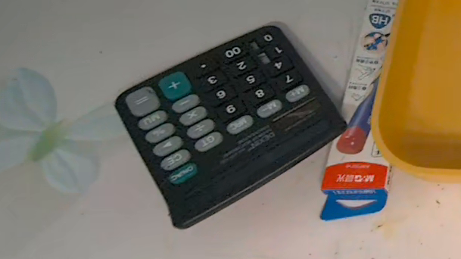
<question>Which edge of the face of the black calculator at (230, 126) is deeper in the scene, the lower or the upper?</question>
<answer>upper</answer>
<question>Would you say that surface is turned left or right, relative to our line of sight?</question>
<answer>left</answer>
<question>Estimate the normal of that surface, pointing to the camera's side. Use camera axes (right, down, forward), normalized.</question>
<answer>[-0.39, -0.47, -0.79]</answer>
